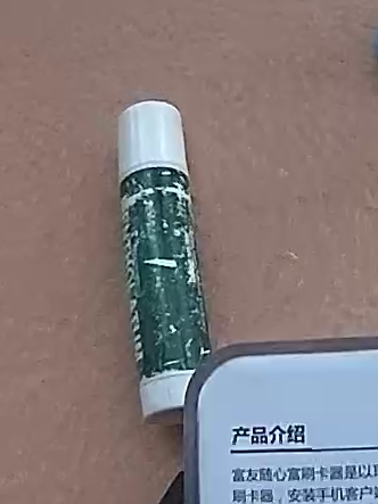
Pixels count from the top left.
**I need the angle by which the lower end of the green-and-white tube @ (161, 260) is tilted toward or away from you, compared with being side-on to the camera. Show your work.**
Ends: lower (181, 418); upper (150, 101)
Axis, upper to lower (right, down, forward): (0.11, 0.90, -0.42)
Result: Toward by 26 degrees.

